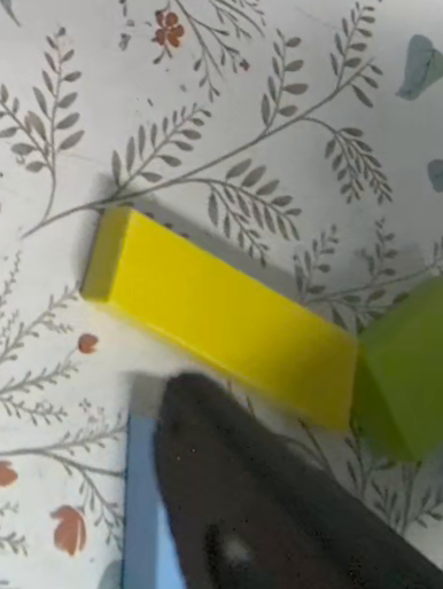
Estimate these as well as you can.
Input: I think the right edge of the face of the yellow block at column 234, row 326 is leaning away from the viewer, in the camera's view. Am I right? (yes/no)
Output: yes
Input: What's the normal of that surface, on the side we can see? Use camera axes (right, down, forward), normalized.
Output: (0.68, 0.03, -0.74)
